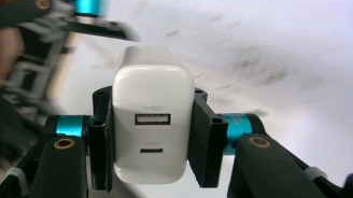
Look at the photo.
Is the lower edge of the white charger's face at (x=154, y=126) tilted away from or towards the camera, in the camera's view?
away from the camera
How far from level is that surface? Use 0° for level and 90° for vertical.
52°
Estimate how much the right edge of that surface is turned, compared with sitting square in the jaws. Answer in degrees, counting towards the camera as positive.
1
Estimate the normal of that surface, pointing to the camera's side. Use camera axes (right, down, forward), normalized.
x=0.19, y=0.27, z=-0.94
